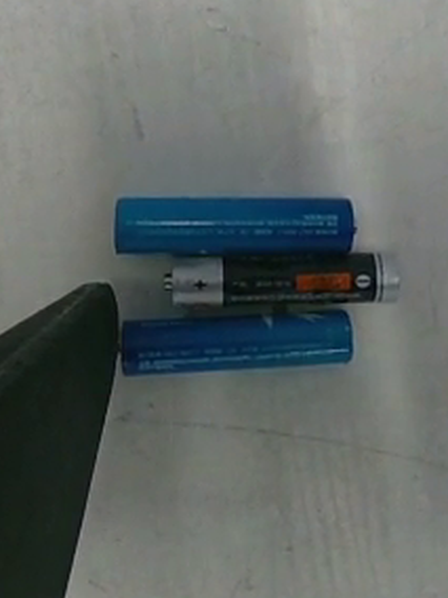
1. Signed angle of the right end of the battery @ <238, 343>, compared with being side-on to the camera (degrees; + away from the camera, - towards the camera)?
3
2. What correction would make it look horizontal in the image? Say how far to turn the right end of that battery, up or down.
Turn it 4° down
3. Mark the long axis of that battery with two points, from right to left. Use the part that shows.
<352, 334> and <120, 352>
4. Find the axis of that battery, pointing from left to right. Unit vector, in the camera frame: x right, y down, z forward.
(1.00, -0.06, 0.03)
